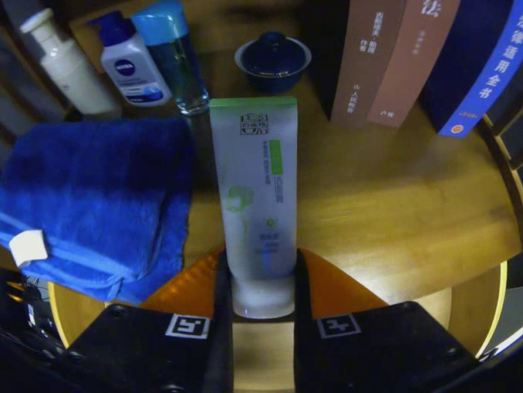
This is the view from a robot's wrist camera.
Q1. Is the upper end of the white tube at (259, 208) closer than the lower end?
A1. yes

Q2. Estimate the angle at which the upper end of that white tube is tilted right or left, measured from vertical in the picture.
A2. 3° left

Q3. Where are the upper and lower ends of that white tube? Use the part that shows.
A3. (254, 97) and (265, 318)

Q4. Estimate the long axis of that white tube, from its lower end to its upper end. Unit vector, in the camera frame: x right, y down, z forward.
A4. x=-0.03, y=-0.95, z=-0.32

